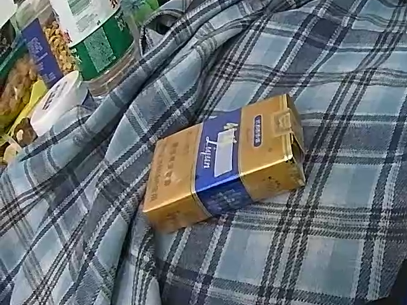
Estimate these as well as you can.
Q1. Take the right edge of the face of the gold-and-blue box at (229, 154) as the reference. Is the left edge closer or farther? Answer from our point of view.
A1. farther

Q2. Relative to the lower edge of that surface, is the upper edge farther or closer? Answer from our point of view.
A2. farther

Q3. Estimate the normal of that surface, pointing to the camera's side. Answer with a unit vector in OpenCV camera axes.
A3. [-0.47, -0.67, -0.58]

